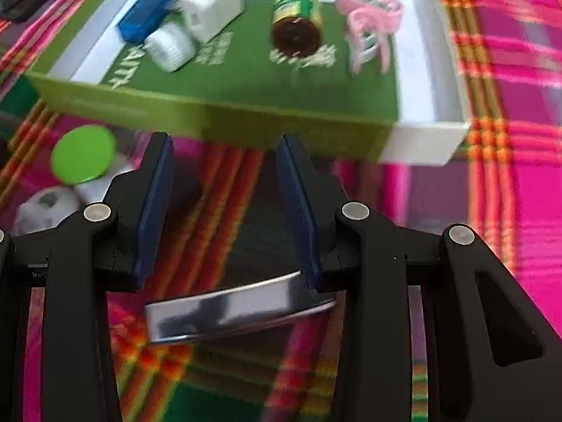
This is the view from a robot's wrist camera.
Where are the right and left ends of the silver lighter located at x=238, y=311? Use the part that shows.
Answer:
x=328, y=283 and x=145, y=327
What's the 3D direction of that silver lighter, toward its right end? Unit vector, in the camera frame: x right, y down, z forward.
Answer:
[0.95, -0.30, 0.10]
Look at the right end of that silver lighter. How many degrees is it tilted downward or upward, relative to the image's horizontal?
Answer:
upward by 14 degrees
